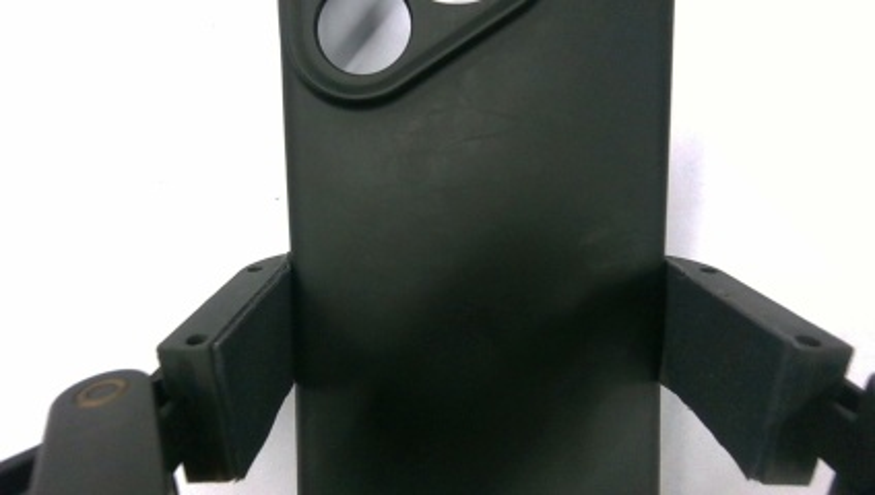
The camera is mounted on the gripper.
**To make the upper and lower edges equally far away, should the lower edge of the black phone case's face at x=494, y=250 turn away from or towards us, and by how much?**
turn it towards us by 8°

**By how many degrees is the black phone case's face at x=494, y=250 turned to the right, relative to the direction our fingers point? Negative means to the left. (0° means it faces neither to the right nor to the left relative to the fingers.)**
0

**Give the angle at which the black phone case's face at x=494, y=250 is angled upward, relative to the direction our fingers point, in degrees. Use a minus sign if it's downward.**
11

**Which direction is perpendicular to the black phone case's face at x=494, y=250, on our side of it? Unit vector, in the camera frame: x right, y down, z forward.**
x=-0.01, y=0.13, z=-0.99

